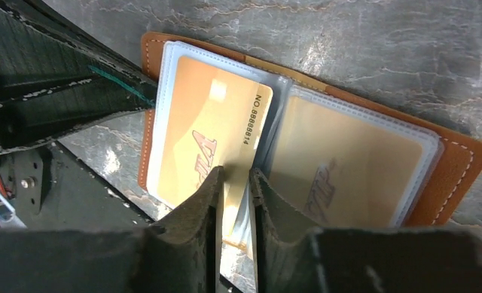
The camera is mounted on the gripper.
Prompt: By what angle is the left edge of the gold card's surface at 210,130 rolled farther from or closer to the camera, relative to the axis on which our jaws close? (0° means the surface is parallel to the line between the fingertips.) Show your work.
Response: Normal (right, down, forward): [-0.49, 0.25, -0.83]
Line between the fingertips: [1.00, -0.01, 0.01]
Result: 30 deg farther

